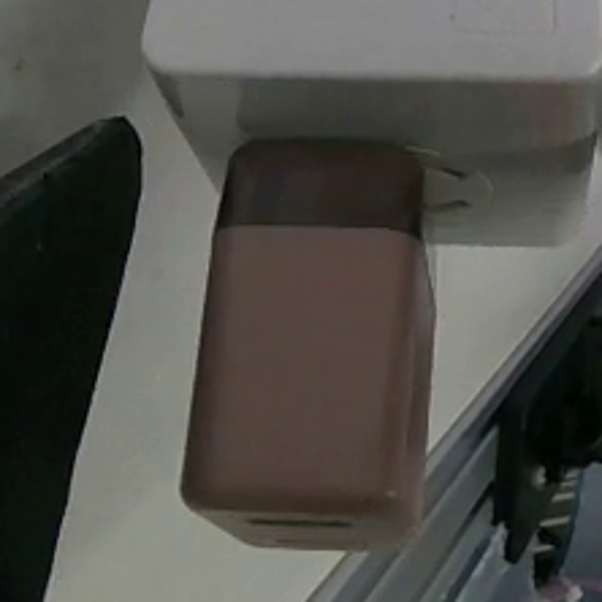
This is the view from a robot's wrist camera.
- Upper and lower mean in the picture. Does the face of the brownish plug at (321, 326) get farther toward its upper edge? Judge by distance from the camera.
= Yes
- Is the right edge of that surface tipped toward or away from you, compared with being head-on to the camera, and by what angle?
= Toward by 7 degrees
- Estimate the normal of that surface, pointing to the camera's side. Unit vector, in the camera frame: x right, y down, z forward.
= [-0.14, -0.26, -0.96]
